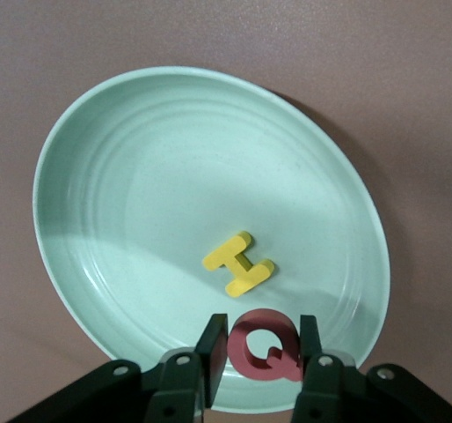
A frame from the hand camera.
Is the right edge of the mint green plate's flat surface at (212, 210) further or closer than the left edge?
closer
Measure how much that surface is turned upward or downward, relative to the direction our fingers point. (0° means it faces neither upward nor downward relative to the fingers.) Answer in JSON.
{"direction": "down", "degrees": 16}
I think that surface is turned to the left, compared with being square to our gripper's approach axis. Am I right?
yes
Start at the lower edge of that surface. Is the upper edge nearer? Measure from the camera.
yes
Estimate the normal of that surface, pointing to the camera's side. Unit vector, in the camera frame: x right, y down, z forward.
[-0.38, 0.34, -0.86]
